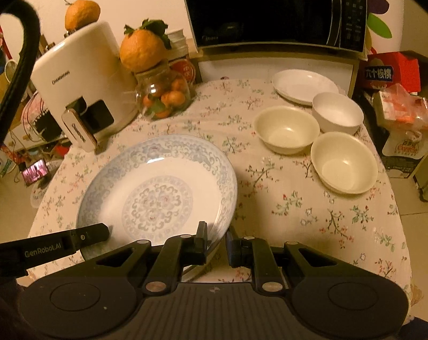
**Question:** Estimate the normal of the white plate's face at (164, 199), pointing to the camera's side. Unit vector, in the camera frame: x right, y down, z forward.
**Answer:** (-0.20, -0.59, -0.79)

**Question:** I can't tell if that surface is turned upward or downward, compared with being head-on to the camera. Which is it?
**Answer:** Upward

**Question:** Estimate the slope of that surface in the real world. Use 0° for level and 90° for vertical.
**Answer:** 2°

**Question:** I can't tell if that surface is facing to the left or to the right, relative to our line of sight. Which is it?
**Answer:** To the left

